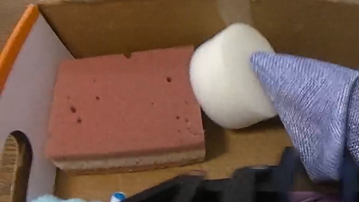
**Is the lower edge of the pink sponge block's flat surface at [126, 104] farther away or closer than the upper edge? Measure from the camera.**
closer

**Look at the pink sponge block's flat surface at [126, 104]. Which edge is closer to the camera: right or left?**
the right edge

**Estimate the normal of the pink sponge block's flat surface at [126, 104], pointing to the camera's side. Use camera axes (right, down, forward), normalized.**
x=-0.11, y=-0.53, z=-0.84

